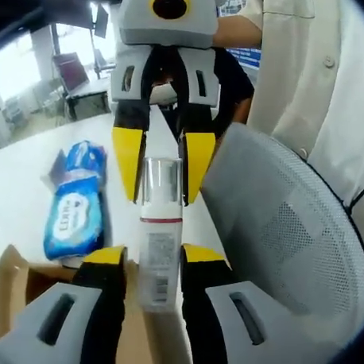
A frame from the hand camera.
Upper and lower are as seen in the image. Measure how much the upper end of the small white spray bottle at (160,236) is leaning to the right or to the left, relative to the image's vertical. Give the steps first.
Ends: upper (163,158); lower (156,312)
Result: 3° to the right.

